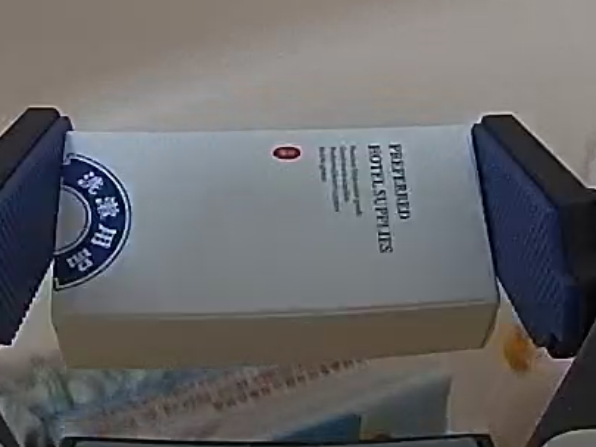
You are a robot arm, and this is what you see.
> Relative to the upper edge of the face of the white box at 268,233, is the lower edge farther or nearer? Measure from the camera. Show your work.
Normal (right, down, forward): [-0.05, -0.41, -0.91]
Result: Nearer.
